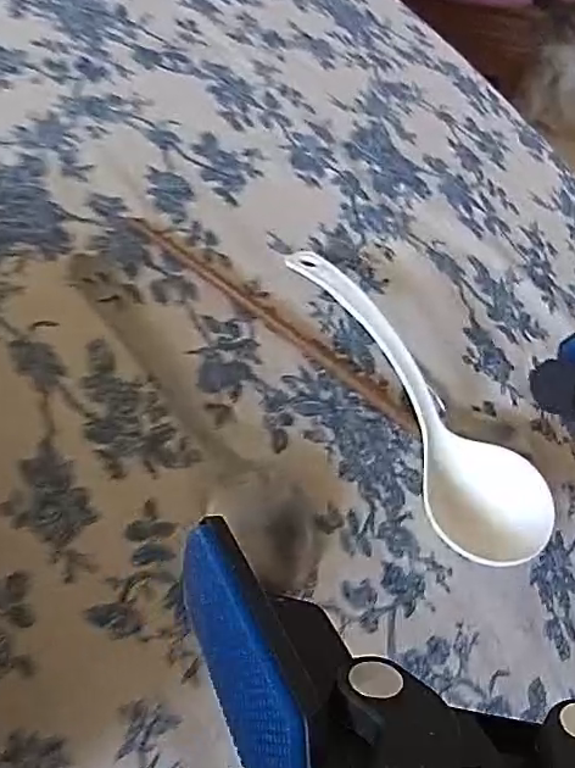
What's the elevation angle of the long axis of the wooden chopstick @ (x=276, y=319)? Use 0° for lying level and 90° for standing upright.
0 degrees
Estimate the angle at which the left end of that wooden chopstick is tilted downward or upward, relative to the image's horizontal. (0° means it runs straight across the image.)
36 degrees up
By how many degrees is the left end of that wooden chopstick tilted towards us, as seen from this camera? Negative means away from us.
-5
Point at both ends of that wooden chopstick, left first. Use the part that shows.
(x=127, y=214) and (x=420, y=429)
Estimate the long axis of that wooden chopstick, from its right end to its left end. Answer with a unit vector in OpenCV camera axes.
(-0.80, -0.60, 0.01)
